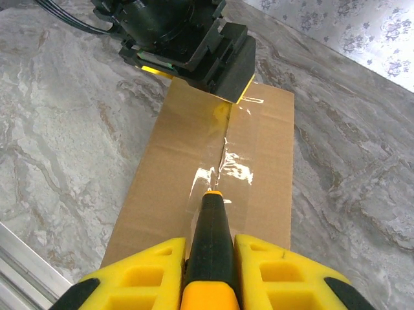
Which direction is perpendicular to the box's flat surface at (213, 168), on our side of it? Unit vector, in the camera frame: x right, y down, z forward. [0.15, -0.46, -0.87]
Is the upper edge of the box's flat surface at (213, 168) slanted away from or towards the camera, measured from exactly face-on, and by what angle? away from the camera by 25°
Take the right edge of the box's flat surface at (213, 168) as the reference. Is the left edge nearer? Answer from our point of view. yes
